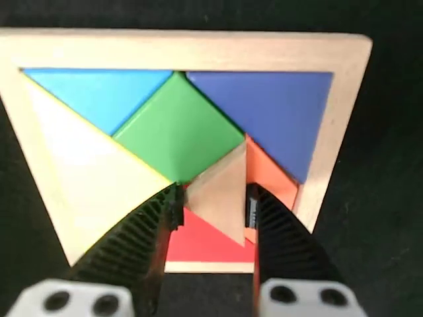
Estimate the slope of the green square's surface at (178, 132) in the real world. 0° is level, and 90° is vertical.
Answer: 3 deg
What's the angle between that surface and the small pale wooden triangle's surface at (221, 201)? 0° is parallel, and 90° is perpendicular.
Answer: 2 deg
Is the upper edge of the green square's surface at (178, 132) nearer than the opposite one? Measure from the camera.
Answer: yep
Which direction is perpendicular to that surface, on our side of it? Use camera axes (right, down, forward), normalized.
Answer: (-0.05, 0.59, -0.80)
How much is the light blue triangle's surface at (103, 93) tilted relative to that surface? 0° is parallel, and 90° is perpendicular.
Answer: 2 deg
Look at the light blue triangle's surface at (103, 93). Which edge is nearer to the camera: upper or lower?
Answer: upper
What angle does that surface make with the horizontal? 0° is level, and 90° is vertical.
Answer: 2 deg
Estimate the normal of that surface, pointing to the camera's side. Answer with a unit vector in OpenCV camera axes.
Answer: (-0.03, 0.58, -0.82)
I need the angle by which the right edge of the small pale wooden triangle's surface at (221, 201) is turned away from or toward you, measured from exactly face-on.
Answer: toward by 2 deg
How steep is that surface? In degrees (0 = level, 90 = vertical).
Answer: 3 deg
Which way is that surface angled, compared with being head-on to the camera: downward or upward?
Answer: down
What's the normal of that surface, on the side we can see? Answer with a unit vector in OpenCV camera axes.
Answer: (-0.06, 0.57, -0.82)
